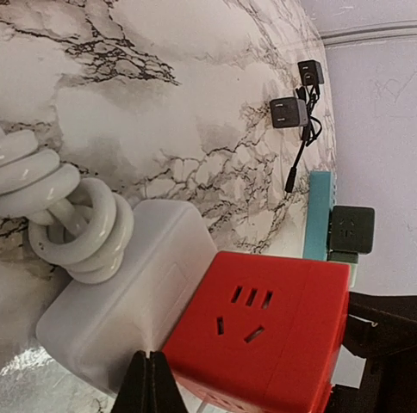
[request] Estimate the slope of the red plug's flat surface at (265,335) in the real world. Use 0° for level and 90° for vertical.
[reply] 88 degrees
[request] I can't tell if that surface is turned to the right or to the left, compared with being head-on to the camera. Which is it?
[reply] left
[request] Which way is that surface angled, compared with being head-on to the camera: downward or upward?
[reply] up
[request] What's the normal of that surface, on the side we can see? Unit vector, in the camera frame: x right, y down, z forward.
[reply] x=-0.32, y=-0.74, z=-0.59
